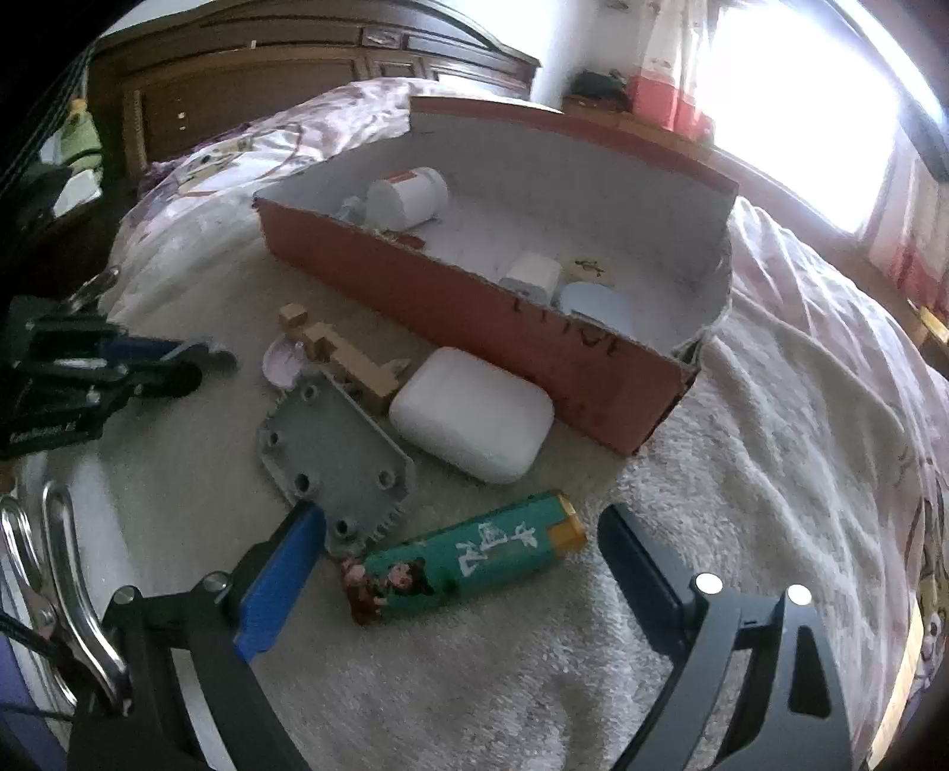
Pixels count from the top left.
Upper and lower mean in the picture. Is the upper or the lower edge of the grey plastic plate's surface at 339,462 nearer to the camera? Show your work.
Normal (right, down, forward): (0.04, -0.57, -0.82)
Result: Lower.

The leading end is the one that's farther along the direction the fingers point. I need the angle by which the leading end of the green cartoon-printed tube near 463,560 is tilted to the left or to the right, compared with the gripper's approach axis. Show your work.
Ends: right 576,513; left 345,597
Axis, left to right (right, down, forward): (0.92, -0.26, 0.29)
Fingers: (-0.04, -0.20, 0.98)
Result: 72° right.

